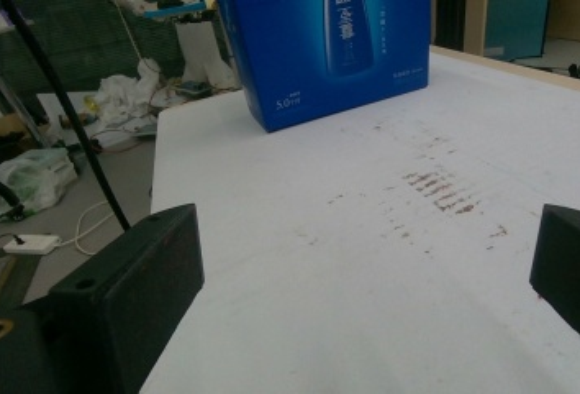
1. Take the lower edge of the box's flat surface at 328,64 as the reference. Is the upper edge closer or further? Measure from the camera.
Closer.
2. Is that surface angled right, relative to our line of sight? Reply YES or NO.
YES
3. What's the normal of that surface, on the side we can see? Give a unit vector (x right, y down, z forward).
[0.29, 0.48, -0.83]
